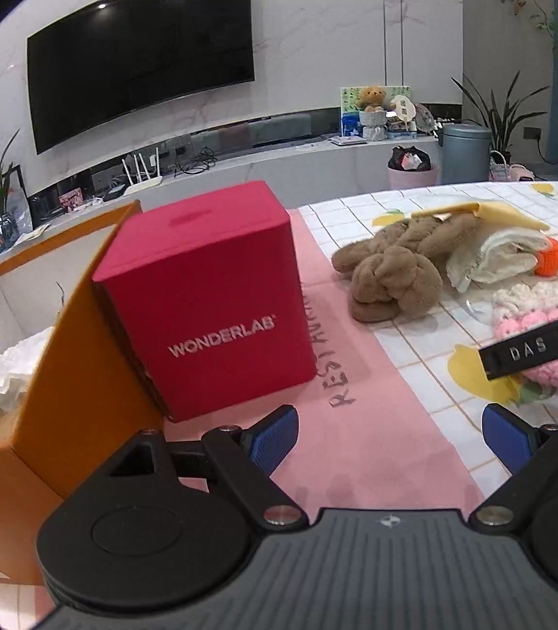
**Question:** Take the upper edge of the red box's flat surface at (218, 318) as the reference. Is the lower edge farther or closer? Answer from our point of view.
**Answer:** farther

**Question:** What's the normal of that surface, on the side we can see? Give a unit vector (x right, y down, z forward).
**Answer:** x=0.21, y=0.53, z=-0.83

